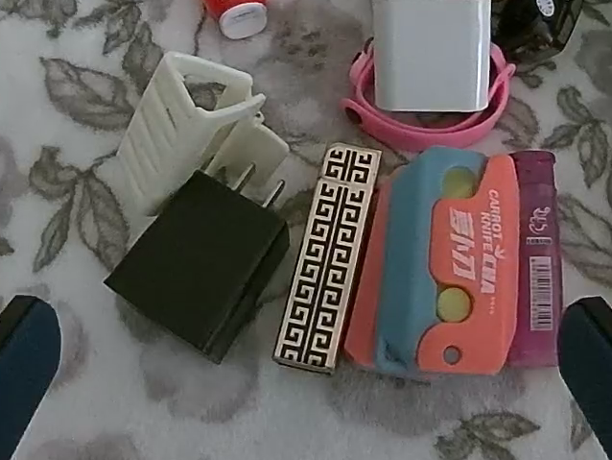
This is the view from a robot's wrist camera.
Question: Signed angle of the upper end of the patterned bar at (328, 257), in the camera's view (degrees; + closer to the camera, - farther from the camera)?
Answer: -15

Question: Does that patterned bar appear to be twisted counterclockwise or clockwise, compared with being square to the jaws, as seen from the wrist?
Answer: Clockwise

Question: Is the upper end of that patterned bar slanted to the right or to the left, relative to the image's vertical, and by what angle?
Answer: 14° to the right

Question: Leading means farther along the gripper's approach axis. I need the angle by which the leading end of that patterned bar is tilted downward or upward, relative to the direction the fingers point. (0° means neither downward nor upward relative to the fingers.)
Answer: 49° upward

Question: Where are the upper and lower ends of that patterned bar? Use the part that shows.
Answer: (355, 146) and (299, 368)

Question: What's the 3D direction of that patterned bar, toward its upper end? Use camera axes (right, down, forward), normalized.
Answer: [0.24, -0.93, 0.28]

